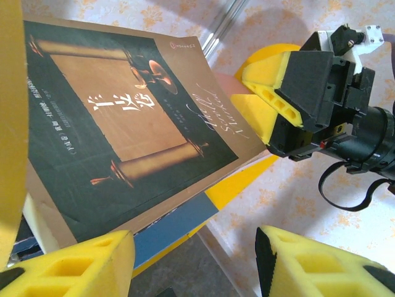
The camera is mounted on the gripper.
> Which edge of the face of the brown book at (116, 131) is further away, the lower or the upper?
upper
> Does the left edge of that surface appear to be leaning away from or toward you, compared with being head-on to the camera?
toward
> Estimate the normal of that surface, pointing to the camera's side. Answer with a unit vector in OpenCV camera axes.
(0.59, -0.55, -0.59)
